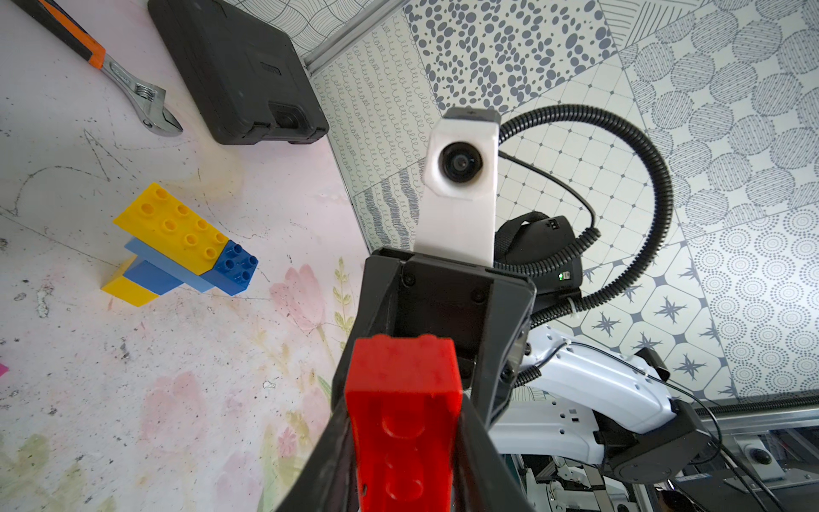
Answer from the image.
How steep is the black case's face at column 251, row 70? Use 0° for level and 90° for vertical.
1 degree
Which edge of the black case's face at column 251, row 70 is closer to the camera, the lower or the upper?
lower
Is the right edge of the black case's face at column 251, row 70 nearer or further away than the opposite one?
further away
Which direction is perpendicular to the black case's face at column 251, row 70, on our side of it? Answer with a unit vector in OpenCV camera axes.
(0.88, -0.31, -0.37)
